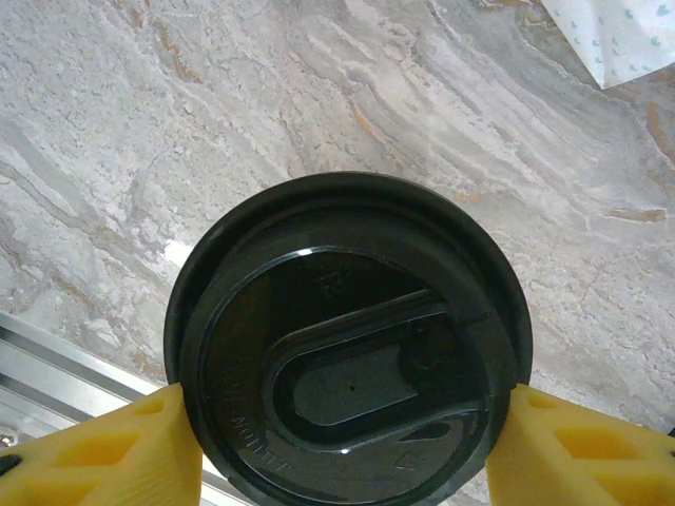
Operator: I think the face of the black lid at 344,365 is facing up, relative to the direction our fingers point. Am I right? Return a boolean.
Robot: True
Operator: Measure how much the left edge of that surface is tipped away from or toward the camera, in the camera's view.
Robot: Away by 6°
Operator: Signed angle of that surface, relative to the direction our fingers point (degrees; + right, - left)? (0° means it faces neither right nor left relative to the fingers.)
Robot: -7
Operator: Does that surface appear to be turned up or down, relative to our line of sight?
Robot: Down
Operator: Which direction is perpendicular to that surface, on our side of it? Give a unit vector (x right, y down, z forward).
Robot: [-0.12, 0.19, -0.97]
